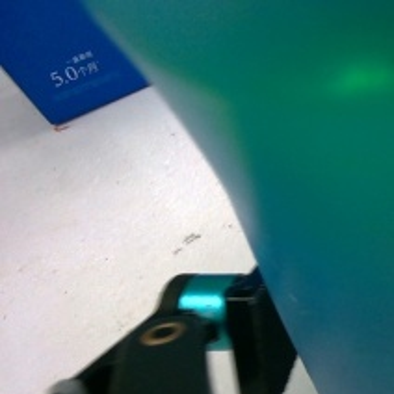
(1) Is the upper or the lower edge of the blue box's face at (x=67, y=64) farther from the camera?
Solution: lower
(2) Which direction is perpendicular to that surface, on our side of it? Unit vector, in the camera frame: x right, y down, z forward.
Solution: [0.33, 0.41, -0.85]
